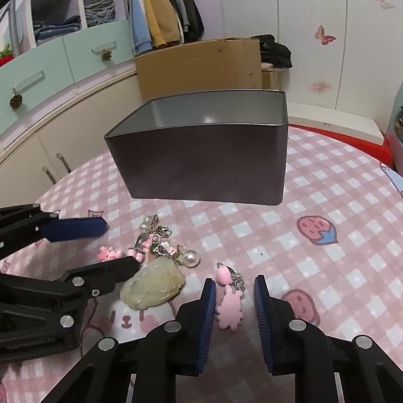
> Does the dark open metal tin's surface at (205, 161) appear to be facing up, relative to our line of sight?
no
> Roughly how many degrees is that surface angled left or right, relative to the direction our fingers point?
13 degrees left
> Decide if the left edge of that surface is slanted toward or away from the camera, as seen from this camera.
away from the camera
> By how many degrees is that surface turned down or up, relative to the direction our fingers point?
38 degrees down
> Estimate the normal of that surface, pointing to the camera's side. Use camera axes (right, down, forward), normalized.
x=-0.27, y=0.69, z=-0.67
